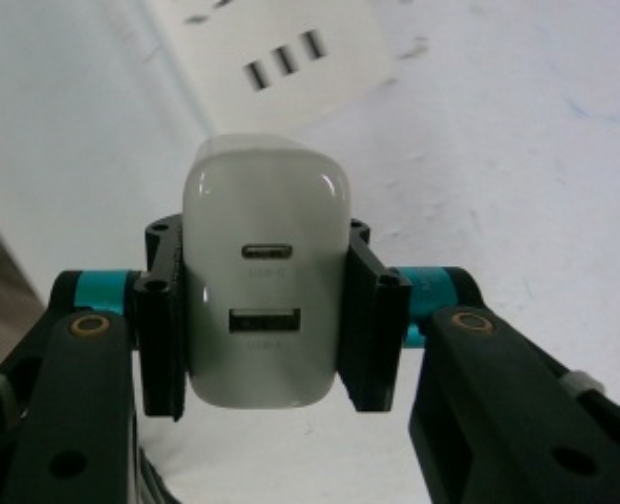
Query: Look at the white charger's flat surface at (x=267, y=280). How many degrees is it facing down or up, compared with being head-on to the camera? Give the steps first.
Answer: Normal (right, down, forward): (0.22, 0.25, -0.94)
Result: 18 degrees down.
